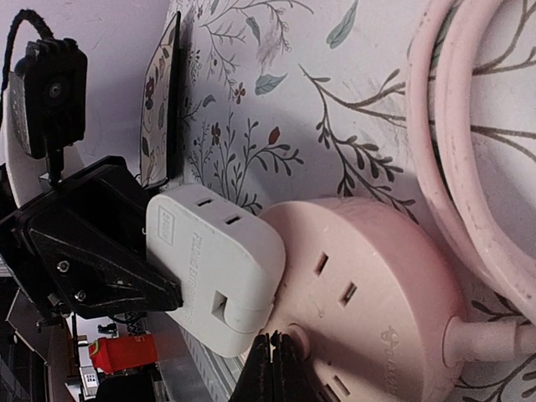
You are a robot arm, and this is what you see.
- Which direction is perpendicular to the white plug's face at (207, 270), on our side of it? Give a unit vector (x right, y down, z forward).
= [-0.52, 0.27, -0.81]
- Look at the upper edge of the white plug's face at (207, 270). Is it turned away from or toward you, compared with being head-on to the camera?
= Toward.
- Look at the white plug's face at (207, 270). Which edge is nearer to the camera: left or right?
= Right.
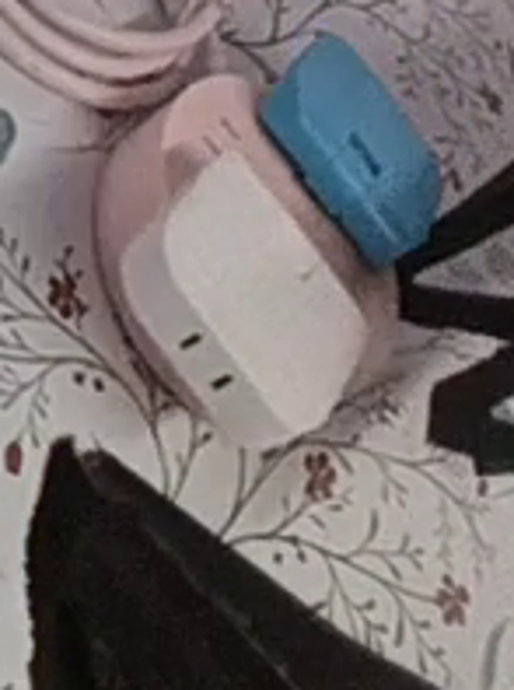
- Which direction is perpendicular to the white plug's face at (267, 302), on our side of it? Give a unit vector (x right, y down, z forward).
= [0.76, -0.18, -0.62]
